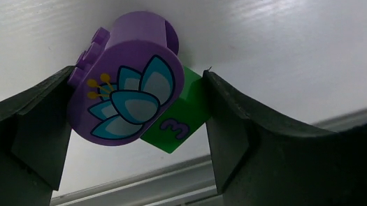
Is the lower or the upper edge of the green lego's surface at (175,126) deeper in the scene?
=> the lower edge
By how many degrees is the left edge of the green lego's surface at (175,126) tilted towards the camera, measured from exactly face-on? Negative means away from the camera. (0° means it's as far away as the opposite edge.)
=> 4
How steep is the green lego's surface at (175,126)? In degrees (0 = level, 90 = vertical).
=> 10 deg
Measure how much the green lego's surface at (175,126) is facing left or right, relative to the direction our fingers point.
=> 0 deg
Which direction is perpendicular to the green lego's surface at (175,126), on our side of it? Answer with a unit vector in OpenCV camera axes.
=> x=0.07, y=0.70, z=-0.71
